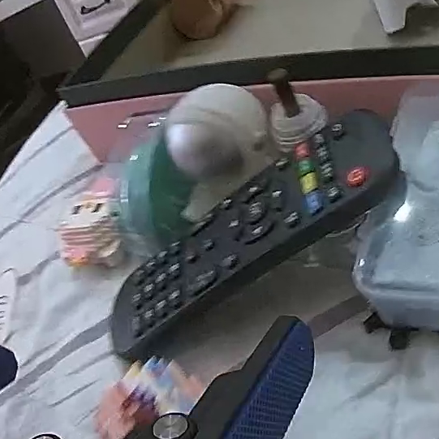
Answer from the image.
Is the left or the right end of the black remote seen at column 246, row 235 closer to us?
the right end
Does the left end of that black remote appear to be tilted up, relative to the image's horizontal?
no
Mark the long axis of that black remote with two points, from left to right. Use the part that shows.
column 107, row 339 and column 393, row 136
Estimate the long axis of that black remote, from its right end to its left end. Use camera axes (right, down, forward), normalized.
x=-0.71, y=0.51, z=0.48
